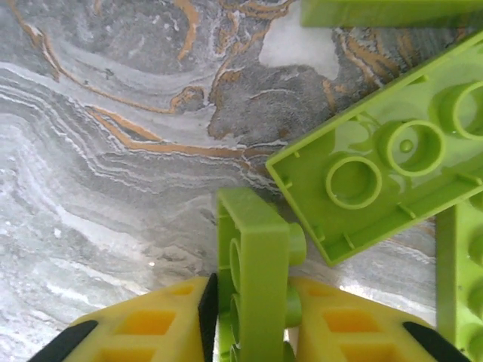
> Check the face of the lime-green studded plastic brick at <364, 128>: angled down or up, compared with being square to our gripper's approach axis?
up
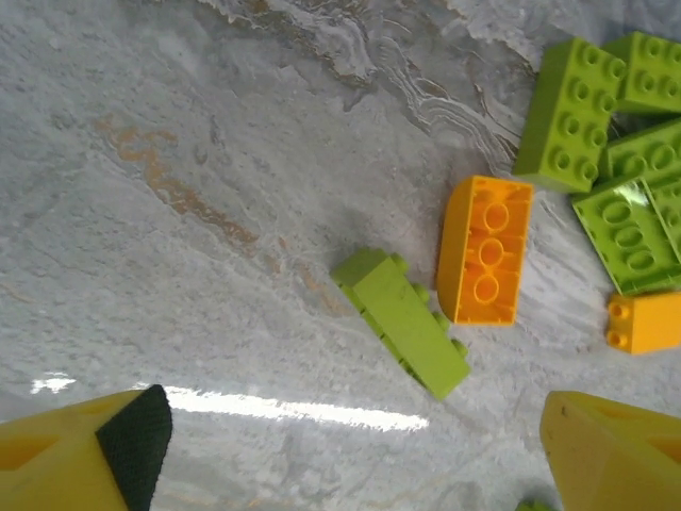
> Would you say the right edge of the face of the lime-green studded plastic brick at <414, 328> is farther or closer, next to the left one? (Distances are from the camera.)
farther
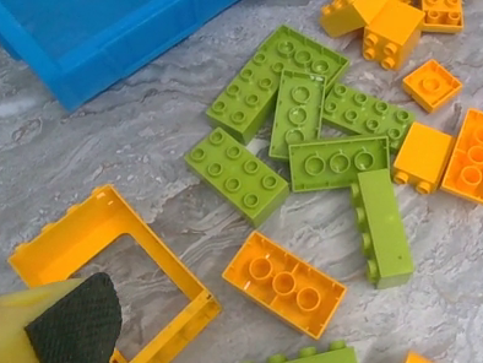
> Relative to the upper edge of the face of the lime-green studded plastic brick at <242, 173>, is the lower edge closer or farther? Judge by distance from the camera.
closer
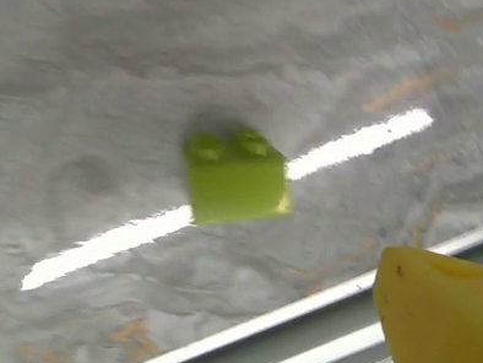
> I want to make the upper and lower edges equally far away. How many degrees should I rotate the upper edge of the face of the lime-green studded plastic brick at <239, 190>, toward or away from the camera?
turn it 19° away from the camera
